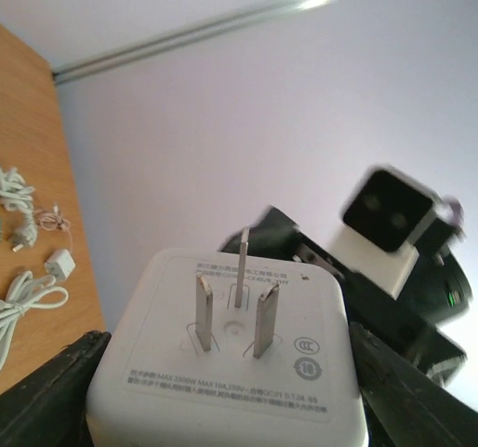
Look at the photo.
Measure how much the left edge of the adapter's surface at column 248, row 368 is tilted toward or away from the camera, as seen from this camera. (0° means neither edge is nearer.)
toward by 7°
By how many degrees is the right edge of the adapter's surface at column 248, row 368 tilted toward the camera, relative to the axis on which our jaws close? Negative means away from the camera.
-3
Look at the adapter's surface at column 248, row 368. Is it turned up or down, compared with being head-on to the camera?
up
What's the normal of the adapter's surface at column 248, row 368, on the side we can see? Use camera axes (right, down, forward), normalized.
[0.08, -0.82, -0.57]
